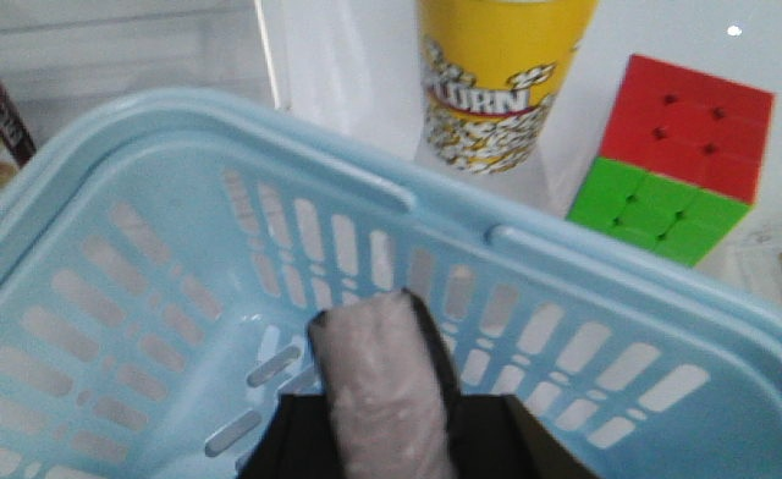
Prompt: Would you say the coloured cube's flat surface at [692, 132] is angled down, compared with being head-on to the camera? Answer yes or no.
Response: No

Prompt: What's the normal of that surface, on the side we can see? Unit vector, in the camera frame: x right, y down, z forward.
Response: (0.01, -0.48, -0.88)

